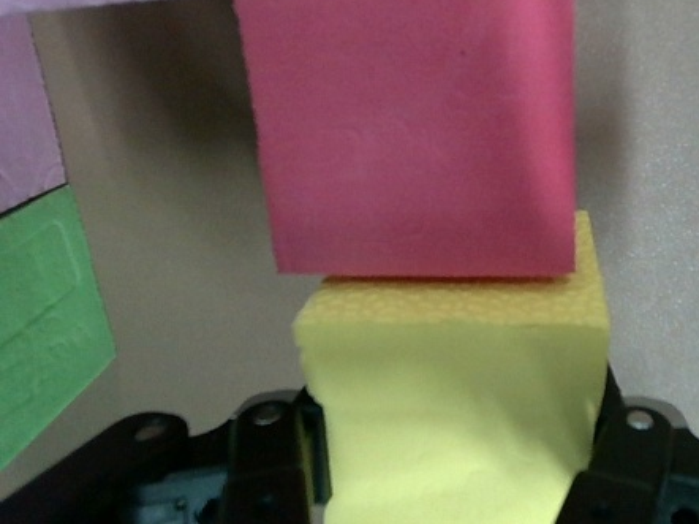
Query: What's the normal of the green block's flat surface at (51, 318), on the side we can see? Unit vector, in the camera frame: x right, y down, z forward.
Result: x=0.95, y=0.00, z=-0.31
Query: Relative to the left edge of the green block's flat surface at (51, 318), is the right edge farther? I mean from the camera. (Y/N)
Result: Y
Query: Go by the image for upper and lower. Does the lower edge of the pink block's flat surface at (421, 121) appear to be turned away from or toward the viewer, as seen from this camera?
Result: Away
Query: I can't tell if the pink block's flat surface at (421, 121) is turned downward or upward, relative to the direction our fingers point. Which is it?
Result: Down
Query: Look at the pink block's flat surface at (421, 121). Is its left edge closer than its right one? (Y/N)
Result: N
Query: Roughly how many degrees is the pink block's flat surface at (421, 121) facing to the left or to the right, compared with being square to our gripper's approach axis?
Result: 3° left
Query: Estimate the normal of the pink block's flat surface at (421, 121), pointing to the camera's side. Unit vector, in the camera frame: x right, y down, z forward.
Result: x=-0.28, y=0.47, z=-0.84
